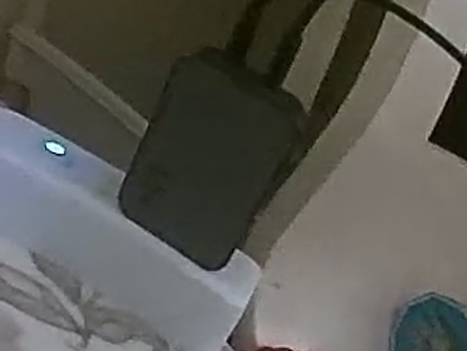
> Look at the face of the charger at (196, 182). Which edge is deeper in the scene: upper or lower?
lower
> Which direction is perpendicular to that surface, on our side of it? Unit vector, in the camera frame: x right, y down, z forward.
x=-0.17, y=0.30, z=-0.94
